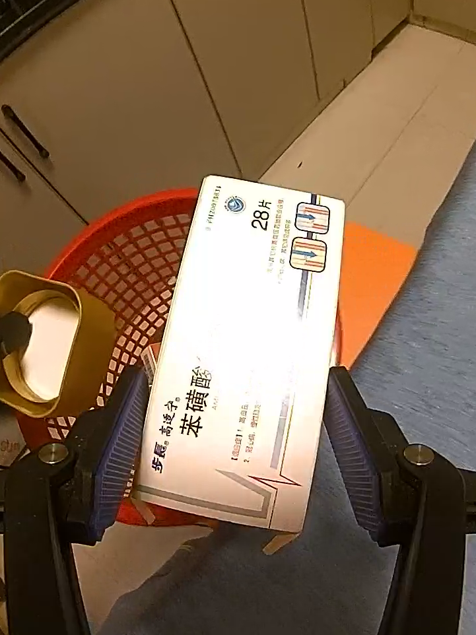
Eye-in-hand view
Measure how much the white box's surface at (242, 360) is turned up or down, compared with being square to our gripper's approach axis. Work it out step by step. Normal (right, down, forward): (0.01, -0.26, -0.97)
Fingers: (-0.02, -0.37, 0.93)
Result: 37° up.
